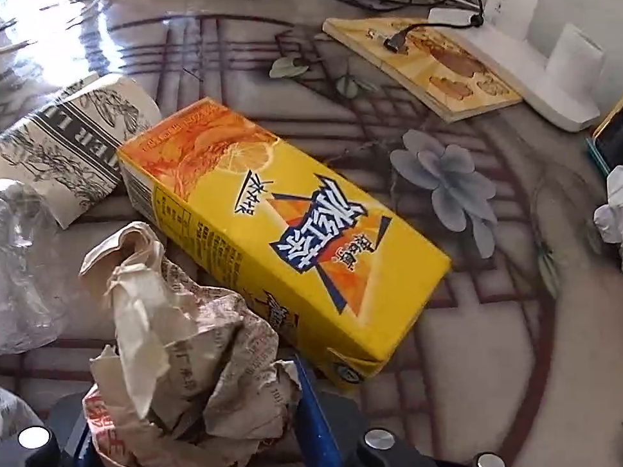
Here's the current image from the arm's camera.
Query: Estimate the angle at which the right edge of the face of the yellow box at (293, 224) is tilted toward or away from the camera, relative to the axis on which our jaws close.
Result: 3° toward the camera
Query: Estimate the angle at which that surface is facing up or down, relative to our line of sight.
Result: 39° up
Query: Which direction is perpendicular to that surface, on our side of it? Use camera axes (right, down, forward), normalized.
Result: (0.17, -0.61, -0.77)
